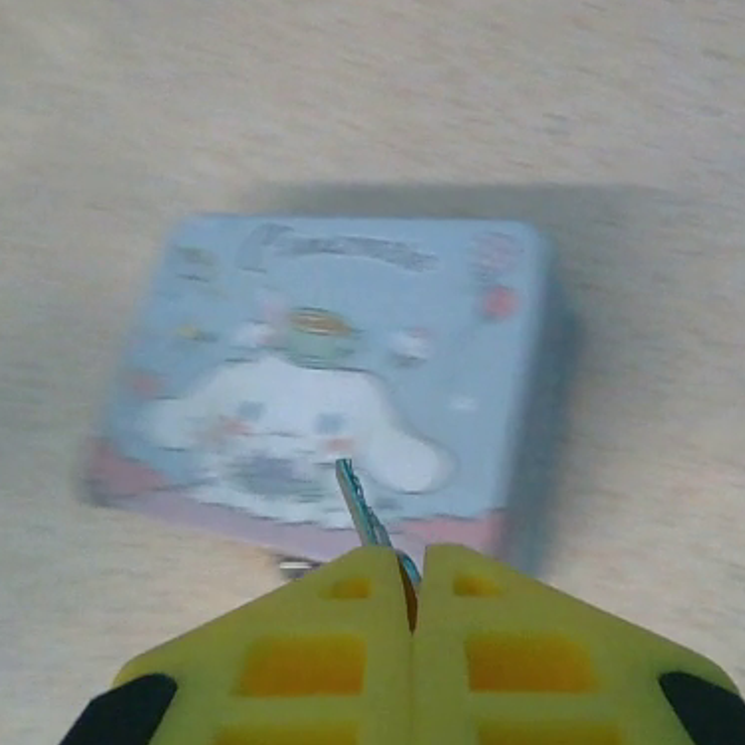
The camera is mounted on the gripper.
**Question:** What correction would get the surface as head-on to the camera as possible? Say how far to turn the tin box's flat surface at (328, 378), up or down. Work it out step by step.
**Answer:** Normal (right, down, forward): [-0.41, -0.31, -0.86]
Result: turn it 20° down

